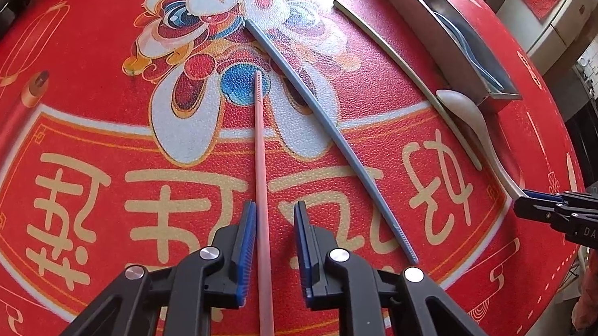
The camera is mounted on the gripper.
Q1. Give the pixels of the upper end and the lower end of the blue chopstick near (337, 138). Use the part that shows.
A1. (246, 19) and (416, 264)

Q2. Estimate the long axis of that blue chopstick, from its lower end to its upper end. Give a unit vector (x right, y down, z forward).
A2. (-0.52, -0.83, 0.20)

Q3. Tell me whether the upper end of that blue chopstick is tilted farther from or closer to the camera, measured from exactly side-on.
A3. Farther from the camera.

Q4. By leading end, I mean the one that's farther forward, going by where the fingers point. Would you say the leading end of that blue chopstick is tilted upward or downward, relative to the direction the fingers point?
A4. Upward.

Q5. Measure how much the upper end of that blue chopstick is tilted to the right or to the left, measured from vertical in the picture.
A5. To the left by 35°.

